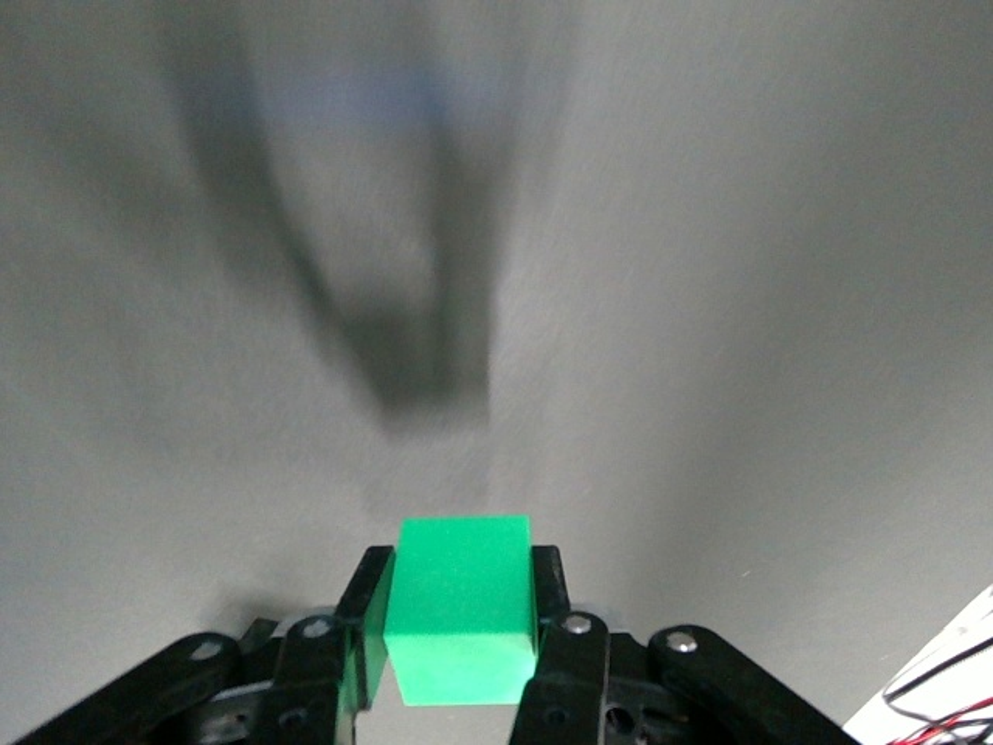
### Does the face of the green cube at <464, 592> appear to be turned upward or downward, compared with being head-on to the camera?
Up

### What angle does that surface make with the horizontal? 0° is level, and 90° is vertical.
87 degrees

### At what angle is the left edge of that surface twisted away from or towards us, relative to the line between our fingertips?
1 degree towards

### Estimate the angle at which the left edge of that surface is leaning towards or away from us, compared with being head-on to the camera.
3 degrees away

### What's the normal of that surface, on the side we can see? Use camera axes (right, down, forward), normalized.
(-0.01, -0.81, -0.59)

